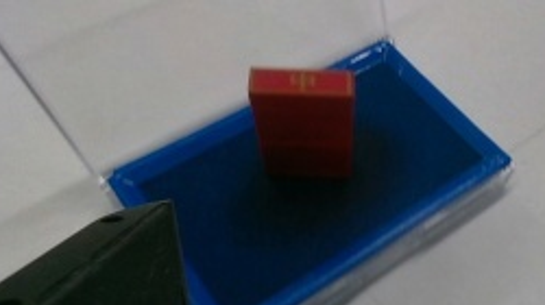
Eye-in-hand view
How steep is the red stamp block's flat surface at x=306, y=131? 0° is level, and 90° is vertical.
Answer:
89 degrees.
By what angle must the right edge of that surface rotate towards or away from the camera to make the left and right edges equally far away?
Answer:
Turn it away from the camera by 6 degrees.
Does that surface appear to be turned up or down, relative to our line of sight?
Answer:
Down.
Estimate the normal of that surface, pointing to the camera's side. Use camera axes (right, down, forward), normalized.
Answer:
x=-0.11, y=0.77, z=-0.63
